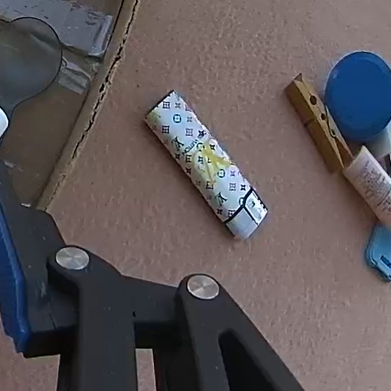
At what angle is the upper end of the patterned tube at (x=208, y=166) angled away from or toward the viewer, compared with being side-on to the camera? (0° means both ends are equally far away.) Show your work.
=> Ends: upper (x=158, y=102); lower (x=254, y=231)
Axis, lower to upper (right, down, forward): (-0.62, -0.78, -0.12)
Result: 5 degrees toward the viewer
